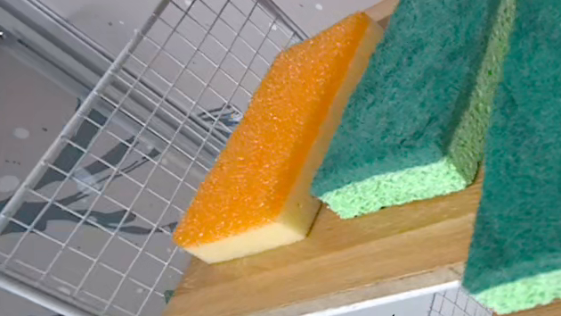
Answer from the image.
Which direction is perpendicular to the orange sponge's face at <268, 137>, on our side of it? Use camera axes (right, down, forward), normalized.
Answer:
x=-0.74, y=-0.57, z=-0.35
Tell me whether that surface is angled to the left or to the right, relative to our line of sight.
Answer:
left
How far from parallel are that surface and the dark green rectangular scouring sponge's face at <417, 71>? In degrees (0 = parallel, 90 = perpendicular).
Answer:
1°
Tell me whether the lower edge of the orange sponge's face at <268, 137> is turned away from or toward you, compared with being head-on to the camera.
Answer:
toward
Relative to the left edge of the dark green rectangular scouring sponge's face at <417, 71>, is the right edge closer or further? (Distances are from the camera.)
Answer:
closer
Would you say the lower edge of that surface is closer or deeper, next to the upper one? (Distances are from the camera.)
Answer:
closer
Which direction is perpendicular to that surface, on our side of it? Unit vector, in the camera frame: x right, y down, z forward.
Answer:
x=-0.73, y=-0.59, z=-0.34
